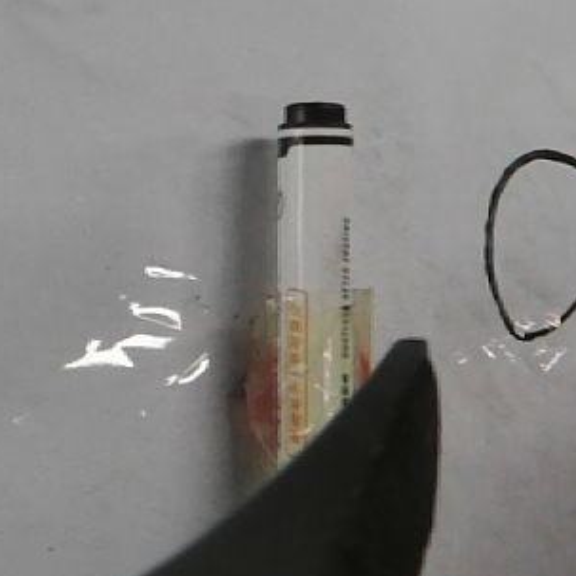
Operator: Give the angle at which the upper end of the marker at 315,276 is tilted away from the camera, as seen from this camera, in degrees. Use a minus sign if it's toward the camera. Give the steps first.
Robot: Ends: upper 315,103; lower 314,459
Axis, lower to upper (right, down, forward): (-0.02, -1.00, 0.00)
Result: 1
